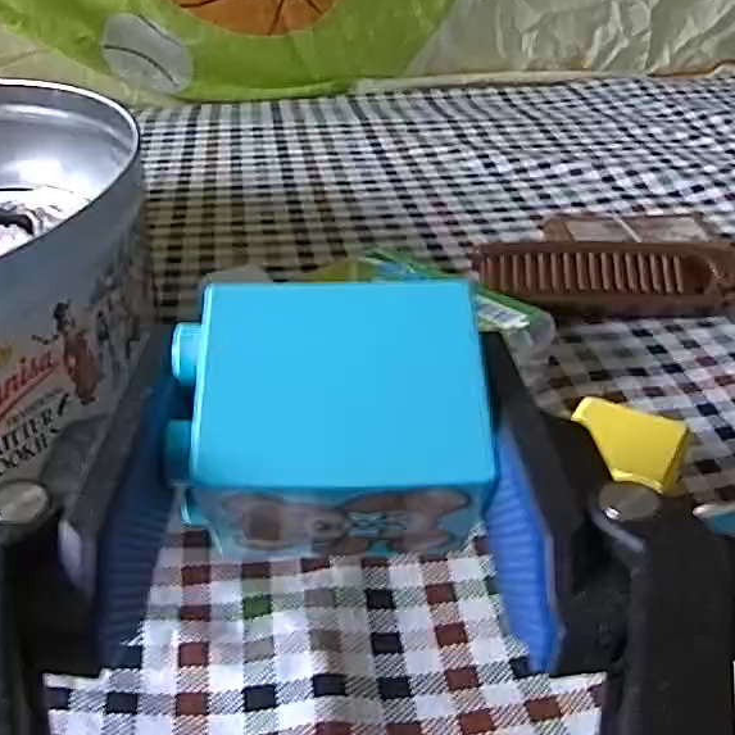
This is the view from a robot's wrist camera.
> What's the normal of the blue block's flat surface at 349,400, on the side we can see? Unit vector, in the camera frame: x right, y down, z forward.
x=0.01, y=-0.50, z=-0.87
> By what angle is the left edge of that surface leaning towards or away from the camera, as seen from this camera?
away by 1 degree
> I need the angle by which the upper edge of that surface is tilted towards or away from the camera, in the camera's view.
away by 27 degrees
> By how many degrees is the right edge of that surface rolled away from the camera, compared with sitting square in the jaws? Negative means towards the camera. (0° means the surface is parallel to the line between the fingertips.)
-3
